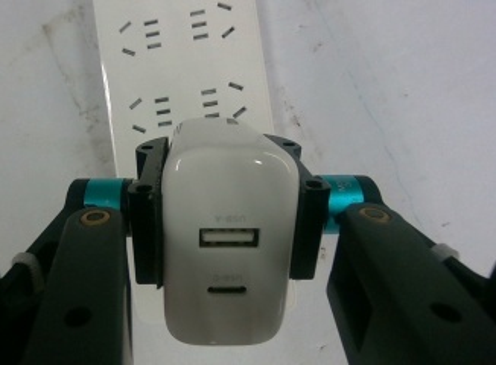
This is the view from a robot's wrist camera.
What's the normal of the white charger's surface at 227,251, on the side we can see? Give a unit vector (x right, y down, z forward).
[0.15, 0.27, -0.95]

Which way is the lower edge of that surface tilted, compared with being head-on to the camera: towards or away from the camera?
Away from the camera.

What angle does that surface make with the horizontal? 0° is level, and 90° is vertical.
16 degrees.

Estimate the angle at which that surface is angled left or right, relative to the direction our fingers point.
Left by 1 degree.

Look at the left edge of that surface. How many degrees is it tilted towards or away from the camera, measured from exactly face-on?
Towards the camera by 6 degrees.

